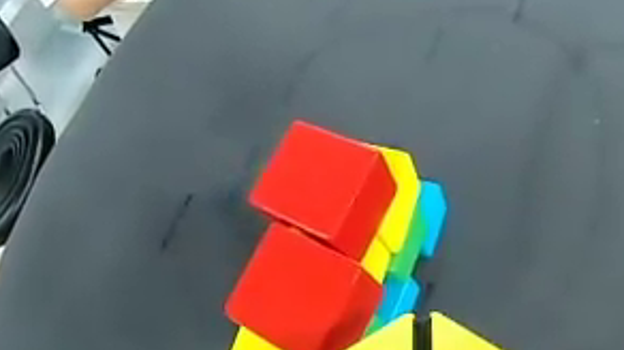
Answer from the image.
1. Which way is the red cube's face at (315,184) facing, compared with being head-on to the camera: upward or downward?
up
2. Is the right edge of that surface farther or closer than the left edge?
closer
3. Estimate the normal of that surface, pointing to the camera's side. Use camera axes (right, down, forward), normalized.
x=-0.35, y=-0.41, z=-0.84
